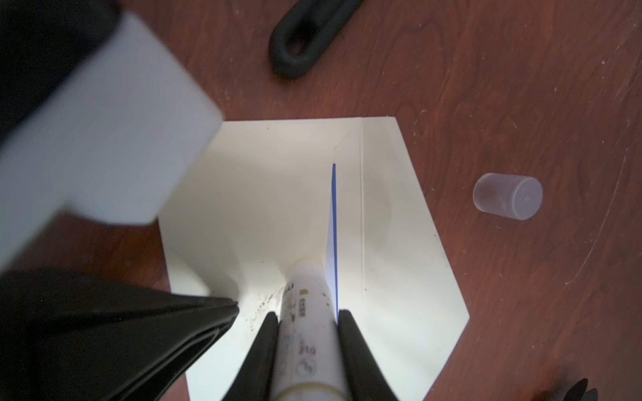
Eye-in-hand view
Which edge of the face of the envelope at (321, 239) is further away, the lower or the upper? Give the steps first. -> Normal (right, down, forward): (0.28, 0.18, -0.94)
Result: The lower edge.
